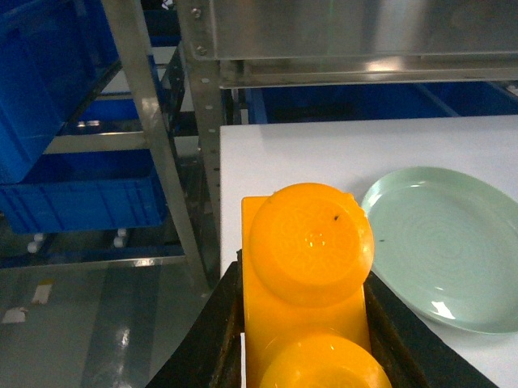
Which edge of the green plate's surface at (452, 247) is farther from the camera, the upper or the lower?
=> upper
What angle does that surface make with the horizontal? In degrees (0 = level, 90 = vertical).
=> 4 deg
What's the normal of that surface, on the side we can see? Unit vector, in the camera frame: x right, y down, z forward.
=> x=0.05, y=-0.64, z=-0.77
